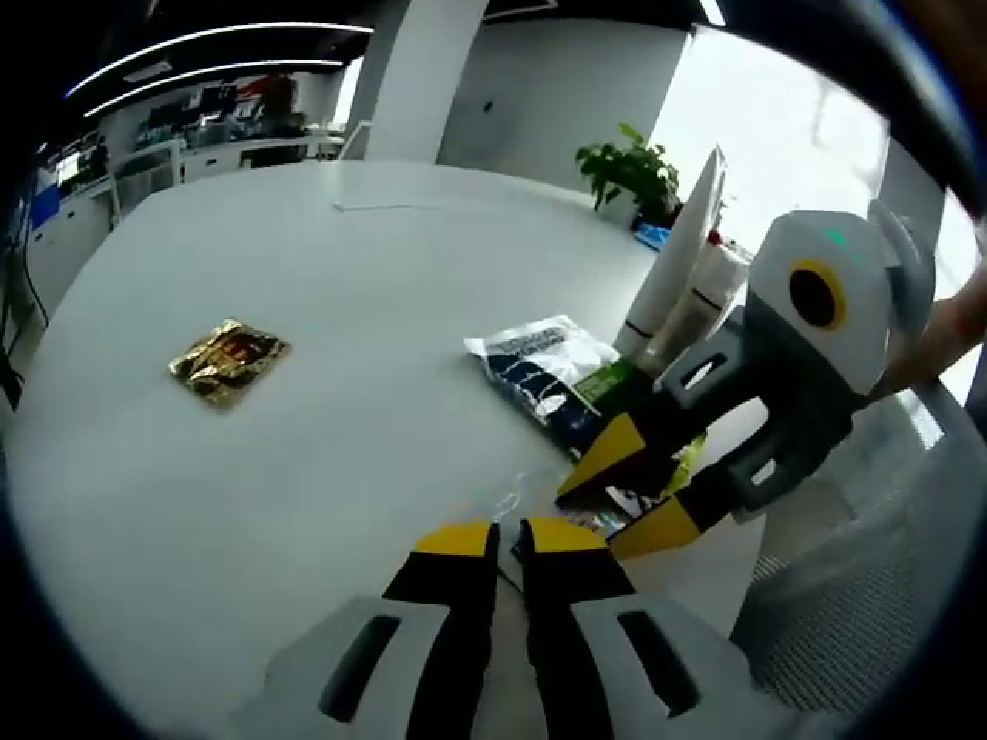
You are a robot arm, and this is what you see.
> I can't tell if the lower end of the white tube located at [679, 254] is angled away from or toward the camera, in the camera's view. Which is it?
Away.
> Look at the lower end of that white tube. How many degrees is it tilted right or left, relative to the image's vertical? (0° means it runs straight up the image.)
26° left.
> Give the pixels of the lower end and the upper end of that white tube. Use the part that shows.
[623, 356] and [725, 151]
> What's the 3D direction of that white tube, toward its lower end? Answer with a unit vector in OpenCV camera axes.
[-0.24, 0.73, 0.65]
